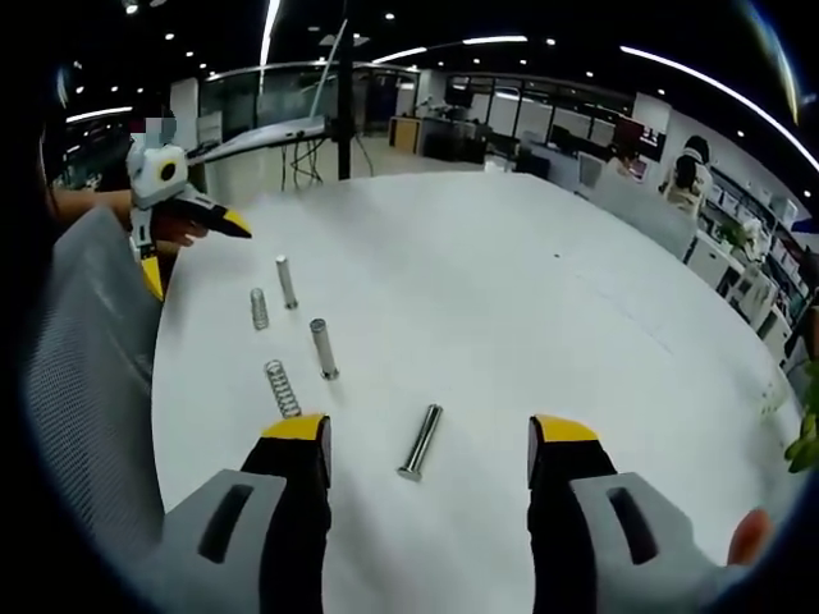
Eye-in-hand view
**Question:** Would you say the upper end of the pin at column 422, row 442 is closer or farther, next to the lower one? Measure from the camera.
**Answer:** Farther

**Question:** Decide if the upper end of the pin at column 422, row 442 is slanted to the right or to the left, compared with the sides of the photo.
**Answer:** Right

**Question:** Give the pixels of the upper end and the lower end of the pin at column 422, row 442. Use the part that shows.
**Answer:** column 436, row 404 and column 407, row 478

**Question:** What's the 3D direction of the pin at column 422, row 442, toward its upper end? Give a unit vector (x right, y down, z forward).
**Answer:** x=0.35, y=-0.55, z=0.75

